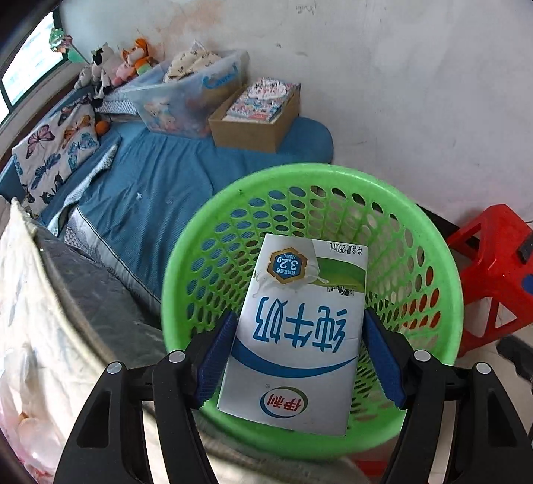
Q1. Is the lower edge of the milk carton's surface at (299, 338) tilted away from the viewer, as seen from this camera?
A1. no

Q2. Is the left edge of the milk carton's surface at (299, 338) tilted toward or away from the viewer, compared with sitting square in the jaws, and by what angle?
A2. away from the viewer by 4 degrees

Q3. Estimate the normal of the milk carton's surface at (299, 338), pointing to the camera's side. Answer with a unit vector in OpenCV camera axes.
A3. (-0.16, -0.57, -0.81)

